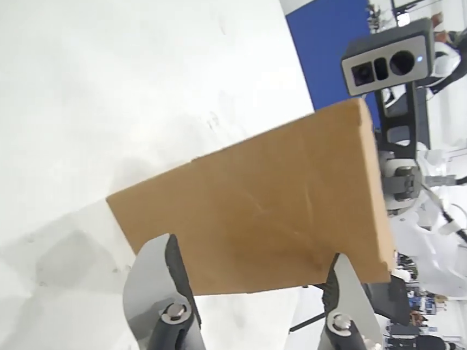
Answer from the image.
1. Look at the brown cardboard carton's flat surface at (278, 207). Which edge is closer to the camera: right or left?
right
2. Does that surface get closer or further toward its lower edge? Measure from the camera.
further
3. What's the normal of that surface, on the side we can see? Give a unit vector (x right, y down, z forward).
(-0.43, 0.20, -0.88)
